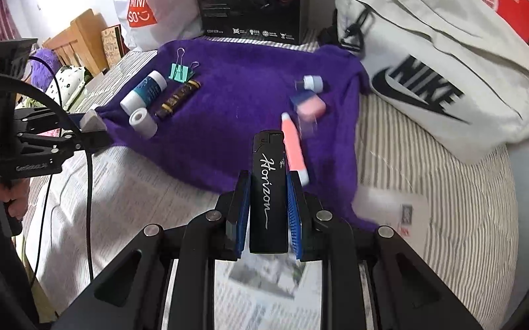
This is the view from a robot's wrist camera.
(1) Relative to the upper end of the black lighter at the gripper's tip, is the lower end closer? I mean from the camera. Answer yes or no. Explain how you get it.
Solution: Ends: lower (x=269, y=253); upper (x=267, y=130)
Axis, upper to lower (right, down, forward): (0.00, 0.89, -0.45)
Result: yes
